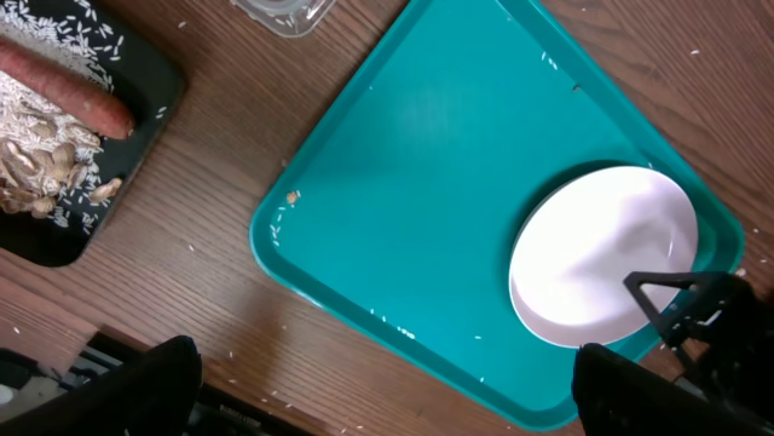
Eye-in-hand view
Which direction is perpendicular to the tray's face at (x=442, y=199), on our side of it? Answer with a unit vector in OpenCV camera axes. x=0.12, y=0.34, z=-0.94
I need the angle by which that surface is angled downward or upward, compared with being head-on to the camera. down by 17 deg
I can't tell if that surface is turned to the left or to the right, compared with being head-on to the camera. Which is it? right
